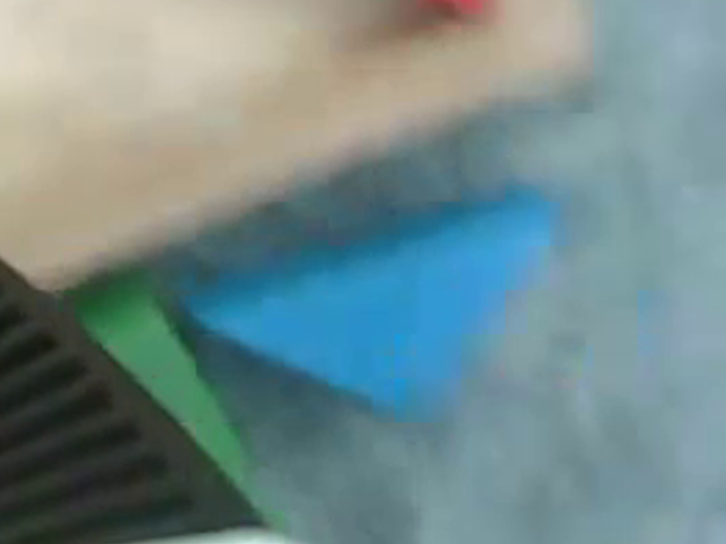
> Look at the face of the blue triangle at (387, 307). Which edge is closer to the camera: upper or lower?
Upper.
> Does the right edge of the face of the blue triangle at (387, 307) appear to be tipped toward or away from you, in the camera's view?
Away.
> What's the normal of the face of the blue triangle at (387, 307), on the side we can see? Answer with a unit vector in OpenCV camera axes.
(0.43, 0.48, -0.77)
